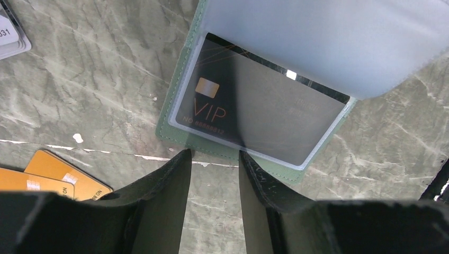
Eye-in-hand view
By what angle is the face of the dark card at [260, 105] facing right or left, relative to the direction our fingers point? 1° left
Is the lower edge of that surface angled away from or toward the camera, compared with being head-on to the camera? away
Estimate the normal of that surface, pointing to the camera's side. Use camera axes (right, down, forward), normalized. [-0.03, 0.51, -0.86]
